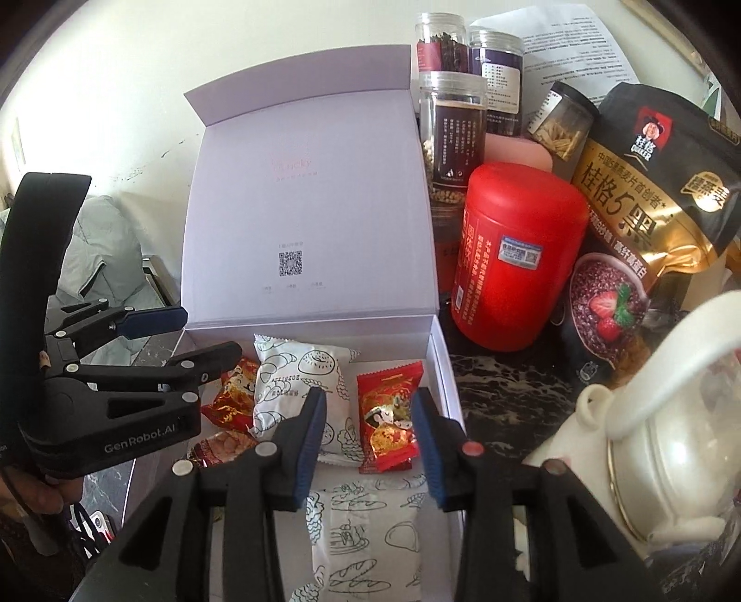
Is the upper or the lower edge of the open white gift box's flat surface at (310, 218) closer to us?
The lower edge.

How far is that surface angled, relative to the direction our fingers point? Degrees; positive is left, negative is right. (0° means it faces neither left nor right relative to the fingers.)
4

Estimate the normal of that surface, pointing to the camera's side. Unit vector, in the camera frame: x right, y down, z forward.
(-0.05, -0.08, -1.00)

